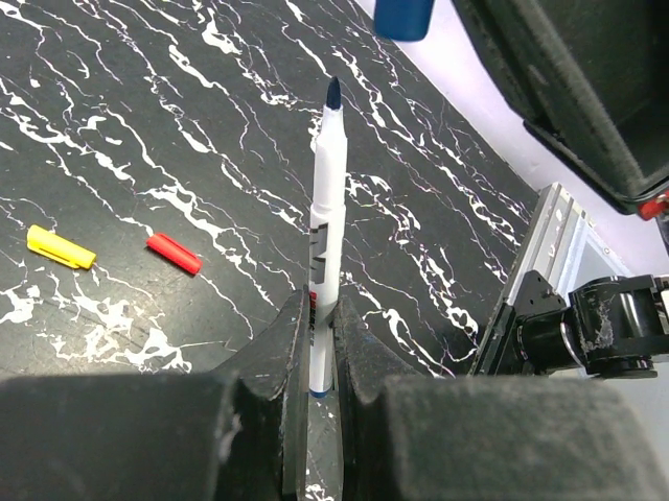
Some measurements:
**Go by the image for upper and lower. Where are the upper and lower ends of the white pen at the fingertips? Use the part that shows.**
(336, 77) and (317, 397)

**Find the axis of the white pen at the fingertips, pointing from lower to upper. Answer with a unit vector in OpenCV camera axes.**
x=0.06, y=-0.82, z=-0.58

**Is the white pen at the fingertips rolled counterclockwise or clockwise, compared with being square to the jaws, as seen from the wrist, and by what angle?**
Clockwise by 3°.

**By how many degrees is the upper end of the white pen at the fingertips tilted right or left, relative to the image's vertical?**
Right by 3°.

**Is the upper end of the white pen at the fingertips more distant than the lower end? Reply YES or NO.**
NO

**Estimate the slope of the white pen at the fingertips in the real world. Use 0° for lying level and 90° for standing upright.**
51°.

